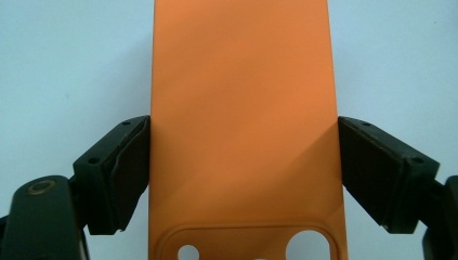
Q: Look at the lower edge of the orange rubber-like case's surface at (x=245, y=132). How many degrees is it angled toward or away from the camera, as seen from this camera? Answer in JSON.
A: {"direction": "toward", "degrees": 7}
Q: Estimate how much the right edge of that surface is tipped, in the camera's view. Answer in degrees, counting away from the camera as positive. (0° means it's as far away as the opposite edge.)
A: 4
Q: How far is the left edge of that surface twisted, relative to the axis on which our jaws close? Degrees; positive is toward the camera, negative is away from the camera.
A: 0
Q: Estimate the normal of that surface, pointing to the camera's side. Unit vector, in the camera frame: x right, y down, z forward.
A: x=0.01, y=-0.13, z=-0.99
